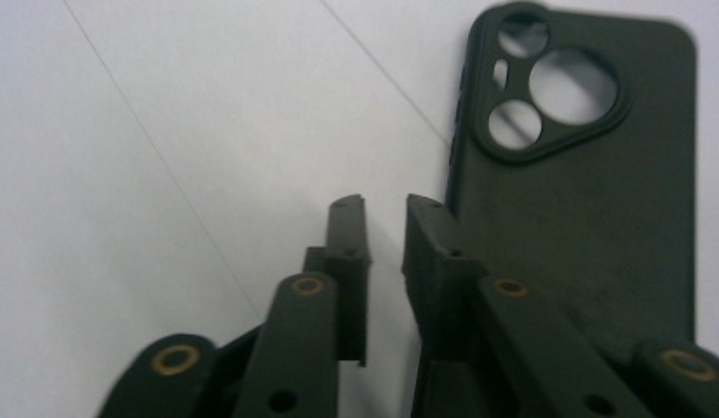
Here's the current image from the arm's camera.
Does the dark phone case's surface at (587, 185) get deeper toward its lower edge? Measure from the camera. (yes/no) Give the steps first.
Normal (right, down, forward): x=-0.03, y=-0.22, z=-0.98
Result: No.
